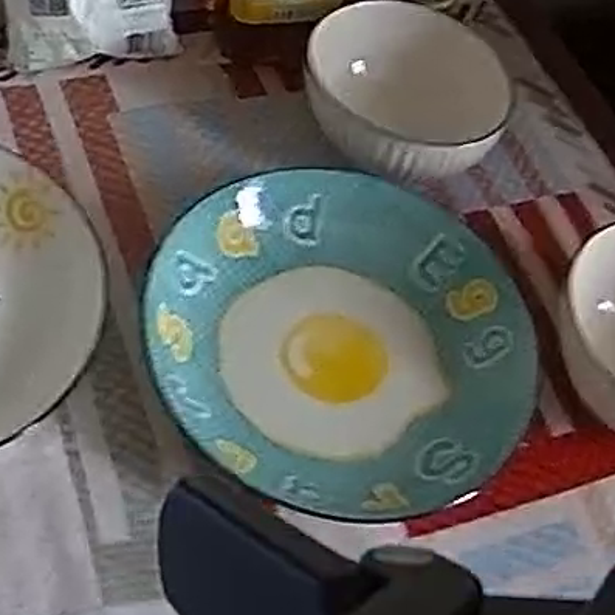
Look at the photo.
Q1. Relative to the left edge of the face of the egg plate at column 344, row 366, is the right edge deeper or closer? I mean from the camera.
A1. deeper

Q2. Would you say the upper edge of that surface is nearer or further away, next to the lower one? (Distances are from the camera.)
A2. further away

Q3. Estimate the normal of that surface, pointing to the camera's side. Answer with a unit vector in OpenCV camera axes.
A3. [0.22, -0.59, -0.78]

